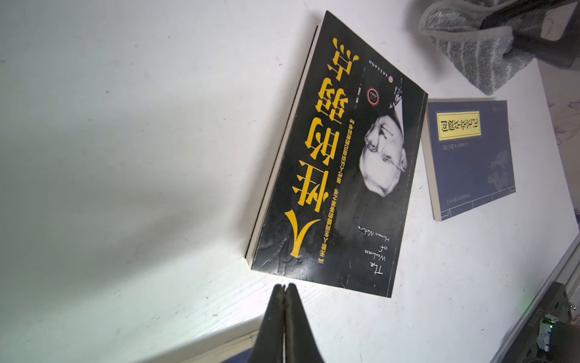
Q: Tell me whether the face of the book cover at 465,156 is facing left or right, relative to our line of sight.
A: right
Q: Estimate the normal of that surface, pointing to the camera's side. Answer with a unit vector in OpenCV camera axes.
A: (0.40, -0.03, -0.92)
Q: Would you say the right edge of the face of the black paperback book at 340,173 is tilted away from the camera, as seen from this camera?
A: yes
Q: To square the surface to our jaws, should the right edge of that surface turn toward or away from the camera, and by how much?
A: turn it 24 degrees toward the camera
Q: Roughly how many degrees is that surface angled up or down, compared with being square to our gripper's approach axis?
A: 29 degrees up
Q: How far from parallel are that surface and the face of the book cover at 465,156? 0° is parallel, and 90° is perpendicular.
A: 1 degree
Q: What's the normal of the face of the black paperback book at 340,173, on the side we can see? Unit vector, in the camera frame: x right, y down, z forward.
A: (0.42, -0.04, -0.91)
